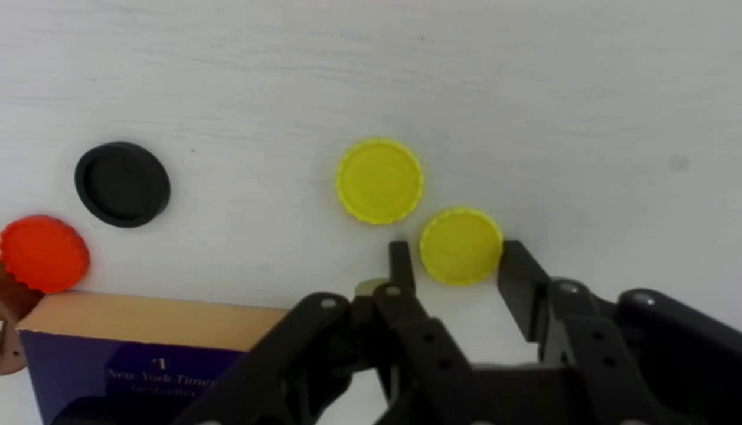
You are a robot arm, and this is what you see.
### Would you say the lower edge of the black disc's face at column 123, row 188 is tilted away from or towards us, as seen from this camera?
away

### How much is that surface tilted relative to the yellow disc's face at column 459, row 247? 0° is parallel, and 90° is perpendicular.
6 deg

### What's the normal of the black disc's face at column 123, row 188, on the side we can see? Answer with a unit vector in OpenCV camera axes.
[-0.06, 0.38, -0.92]

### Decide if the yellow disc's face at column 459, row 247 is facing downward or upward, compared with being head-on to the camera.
down

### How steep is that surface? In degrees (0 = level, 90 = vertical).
5 deg

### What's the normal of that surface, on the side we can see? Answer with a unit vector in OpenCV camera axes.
[-0.02, 0.29, -0.96]

